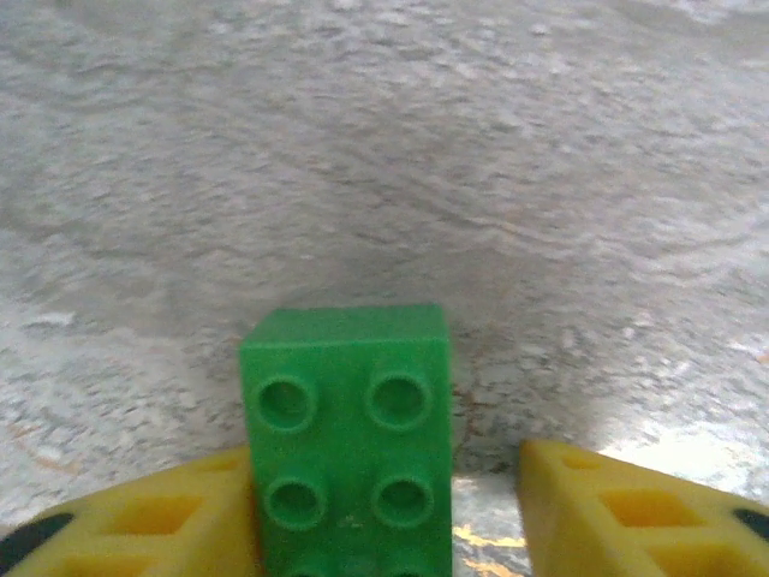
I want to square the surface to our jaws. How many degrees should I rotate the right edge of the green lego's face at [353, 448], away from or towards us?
Turn it 2 degrees towards us
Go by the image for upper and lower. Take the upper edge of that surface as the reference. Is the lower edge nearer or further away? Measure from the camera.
Further away
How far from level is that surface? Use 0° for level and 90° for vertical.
3 degrees
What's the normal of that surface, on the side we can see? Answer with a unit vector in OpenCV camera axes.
[0.00, 0.19, -0.98]
